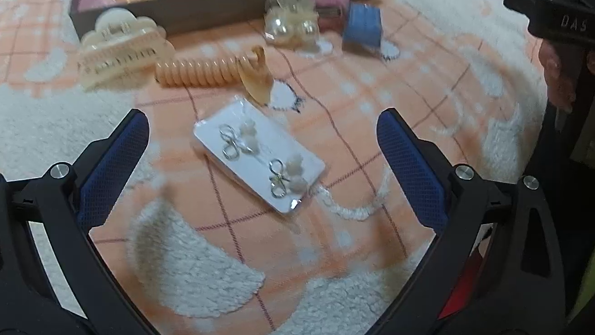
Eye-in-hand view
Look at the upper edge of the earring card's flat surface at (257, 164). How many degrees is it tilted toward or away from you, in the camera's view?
Away by 22°.
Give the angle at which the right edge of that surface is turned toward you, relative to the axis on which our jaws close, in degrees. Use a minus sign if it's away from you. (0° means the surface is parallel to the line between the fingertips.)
-5
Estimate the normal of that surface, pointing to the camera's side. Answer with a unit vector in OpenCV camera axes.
x=0.21, y=-0.37, z=-0.91
